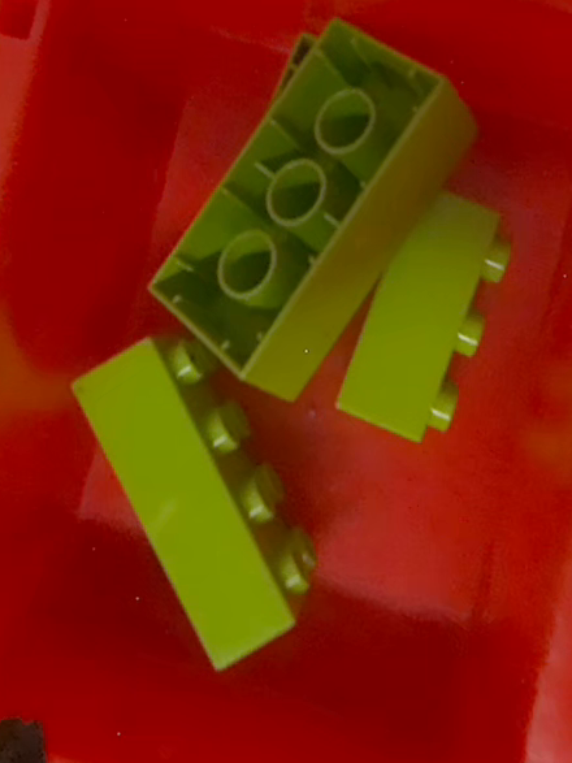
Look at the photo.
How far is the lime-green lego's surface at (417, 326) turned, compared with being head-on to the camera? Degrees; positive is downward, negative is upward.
1

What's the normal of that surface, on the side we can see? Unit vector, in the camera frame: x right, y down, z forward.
[-0.14, 0.07, -0.99]

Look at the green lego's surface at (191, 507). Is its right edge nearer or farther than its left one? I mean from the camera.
nearer

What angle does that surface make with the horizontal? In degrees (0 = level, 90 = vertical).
1°

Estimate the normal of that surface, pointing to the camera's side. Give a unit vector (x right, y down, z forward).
[-0.15, 0.08, -0.99]

